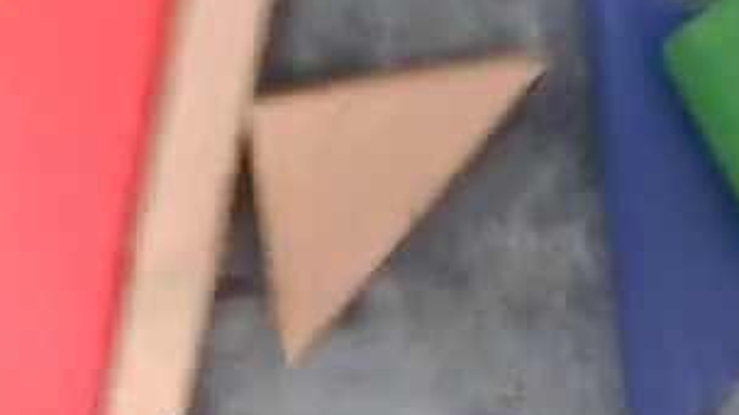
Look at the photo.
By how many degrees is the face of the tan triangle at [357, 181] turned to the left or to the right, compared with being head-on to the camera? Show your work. Normal (right, down, forward): [0.09, 0.26, -0.96]
Result: To the right by 5 degrees
